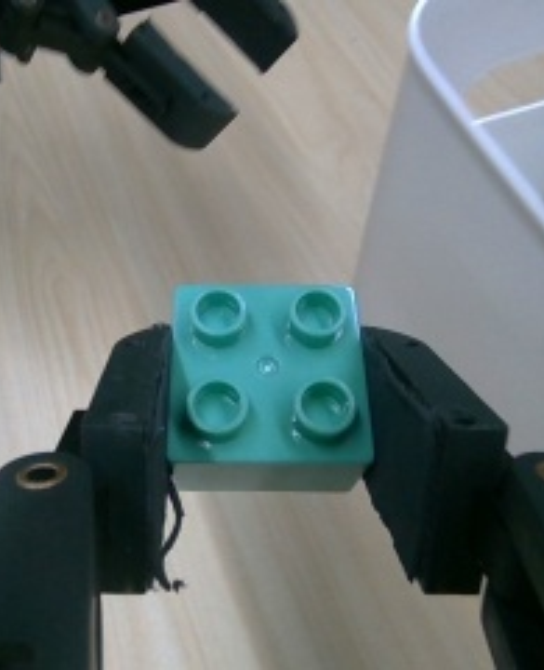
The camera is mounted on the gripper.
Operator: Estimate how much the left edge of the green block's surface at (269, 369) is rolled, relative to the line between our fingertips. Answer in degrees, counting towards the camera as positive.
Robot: -2
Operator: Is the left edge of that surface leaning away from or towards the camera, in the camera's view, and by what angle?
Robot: Towards the camera by 4 degrees.
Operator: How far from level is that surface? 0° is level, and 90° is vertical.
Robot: 0 degrees.
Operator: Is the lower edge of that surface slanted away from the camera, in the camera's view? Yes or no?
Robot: No.
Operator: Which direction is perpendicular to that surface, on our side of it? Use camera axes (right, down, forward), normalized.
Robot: [0.06, -0.50, -0.86]
